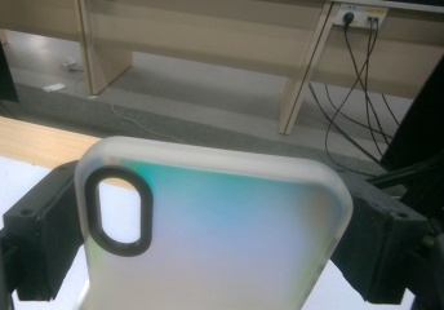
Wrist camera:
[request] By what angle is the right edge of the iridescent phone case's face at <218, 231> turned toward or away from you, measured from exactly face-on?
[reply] Away by 3°.
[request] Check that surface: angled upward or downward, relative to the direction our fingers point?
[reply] Down.
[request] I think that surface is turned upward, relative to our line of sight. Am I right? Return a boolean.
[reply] False
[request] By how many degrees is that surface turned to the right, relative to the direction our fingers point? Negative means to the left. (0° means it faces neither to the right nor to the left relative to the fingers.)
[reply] -6
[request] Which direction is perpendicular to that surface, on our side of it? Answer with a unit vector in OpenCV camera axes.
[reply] [0.06, 0.44, -0.90]
